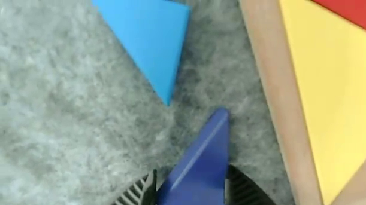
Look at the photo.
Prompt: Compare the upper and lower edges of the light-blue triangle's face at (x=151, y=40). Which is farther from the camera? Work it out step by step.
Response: Normal (right, down, forward): [-0.05, 0.36, -0.93]
Result: Lower.

